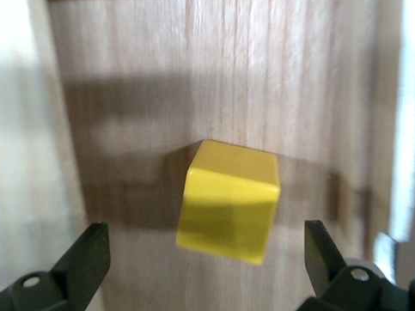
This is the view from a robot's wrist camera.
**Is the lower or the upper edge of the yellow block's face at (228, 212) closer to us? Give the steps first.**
Normal (right, down, forward): x=-0.23, y=0.34, z=-0.91
Result: Upper.

